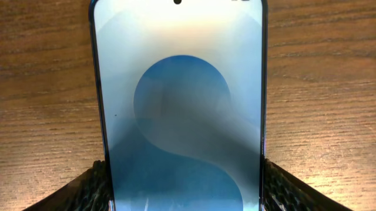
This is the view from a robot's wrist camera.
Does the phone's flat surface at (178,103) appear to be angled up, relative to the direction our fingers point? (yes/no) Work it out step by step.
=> Normal (right, down, forward): x=0.03, y=0.13, z=-0.99
Fingers: x=0.00, y=-0.44, z=0.90
Result: Yes.
